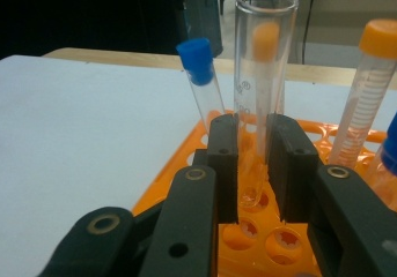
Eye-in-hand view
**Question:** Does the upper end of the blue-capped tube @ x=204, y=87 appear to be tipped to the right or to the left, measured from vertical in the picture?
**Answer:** left

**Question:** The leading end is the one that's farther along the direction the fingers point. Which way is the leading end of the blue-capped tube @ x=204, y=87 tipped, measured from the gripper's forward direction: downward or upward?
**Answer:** down

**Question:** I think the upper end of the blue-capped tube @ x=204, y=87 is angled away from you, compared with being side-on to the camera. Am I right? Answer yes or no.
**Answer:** no

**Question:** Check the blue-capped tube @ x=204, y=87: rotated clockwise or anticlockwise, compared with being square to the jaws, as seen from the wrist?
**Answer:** anticlockwise

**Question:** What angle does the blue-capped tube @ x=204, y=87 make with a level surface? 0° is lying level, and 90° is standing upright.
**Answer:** 84 deg

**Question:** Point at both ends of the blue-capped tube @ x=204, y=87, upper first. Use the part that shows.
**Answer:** x=191, y=39 and x=217, y=130

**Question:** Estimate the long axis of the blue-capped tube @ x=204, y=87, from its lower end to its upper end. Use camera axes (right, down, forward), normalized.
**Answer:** x=-0.26, y=-0.75, z=-0.60

